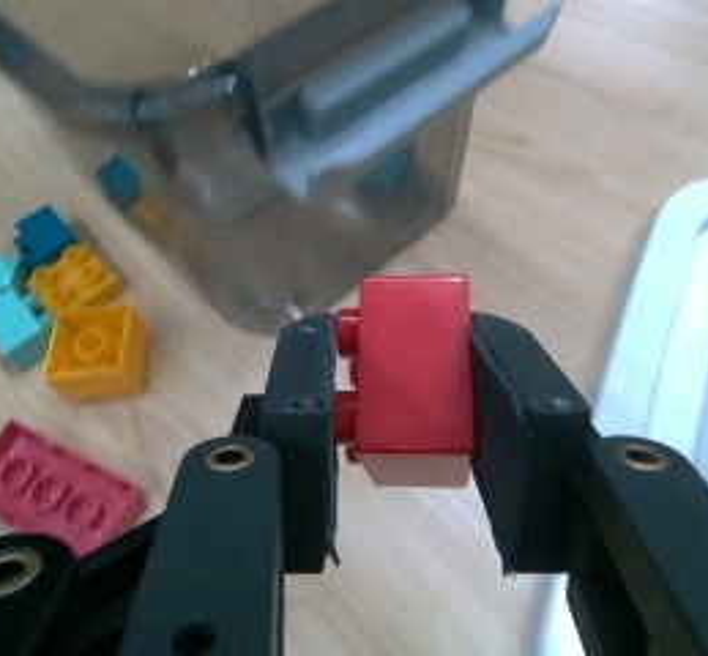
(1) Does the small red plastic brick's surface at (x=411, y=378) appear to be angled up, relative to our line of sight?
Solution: yes
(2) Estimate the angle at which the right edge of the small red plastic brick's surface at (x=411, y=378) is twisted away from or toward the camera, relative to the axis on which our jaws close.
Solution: toward by 4 degrees
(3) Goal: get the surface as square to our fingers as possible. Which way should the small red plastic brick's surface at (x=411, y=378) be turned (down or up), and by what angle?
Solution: turn it down by 40 degrees
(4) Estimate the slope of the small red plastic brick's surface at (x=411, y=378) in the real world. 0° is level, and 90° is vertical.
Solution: 12 degrees
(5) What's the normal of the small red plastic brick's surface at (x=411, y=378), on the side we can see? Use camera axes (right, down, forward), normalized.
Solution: x=-0.06, y=-0.37, z=-0.93
